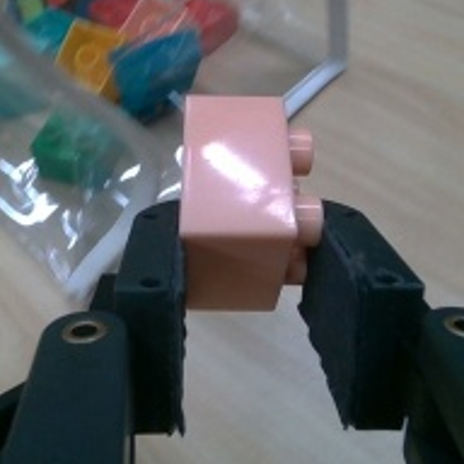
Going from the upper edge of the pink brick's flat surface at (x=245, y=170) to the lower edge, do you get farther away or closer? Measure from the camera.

closer

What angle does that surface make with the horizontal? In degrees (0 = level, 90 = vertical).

6°

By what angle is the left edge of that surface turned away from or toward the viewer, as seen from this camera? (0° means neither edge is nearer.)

0°

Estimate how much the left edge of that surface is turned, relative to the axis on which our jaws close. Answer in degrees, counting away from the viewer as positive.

4

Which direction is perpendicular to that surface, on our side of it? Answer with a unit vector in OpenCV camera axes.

[-0.01, -0.55, -0.83]

